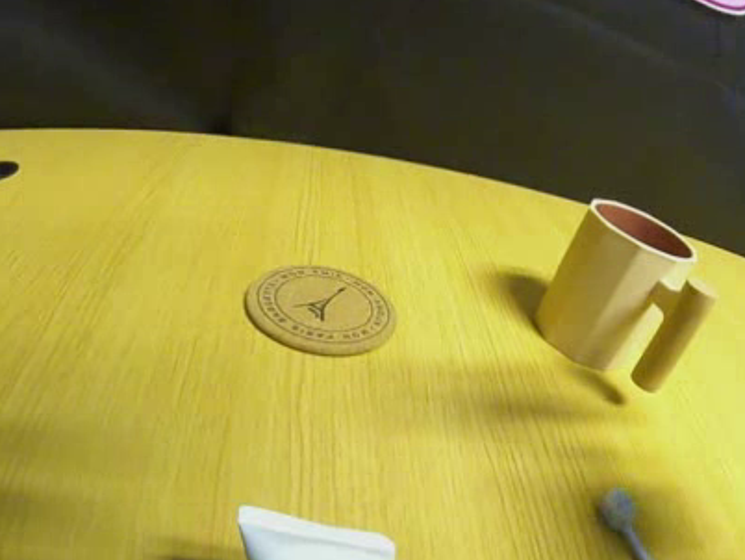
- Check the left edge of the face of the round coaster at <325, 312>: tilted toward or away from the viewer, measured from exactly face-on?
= Toward.
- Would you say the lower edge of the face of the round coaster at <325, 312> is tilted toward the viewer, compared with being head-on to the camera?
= Yes.
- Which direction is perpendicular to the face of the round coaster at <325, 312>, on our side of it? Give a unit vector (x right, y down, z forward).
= (0.25, -0.81, -0.54)
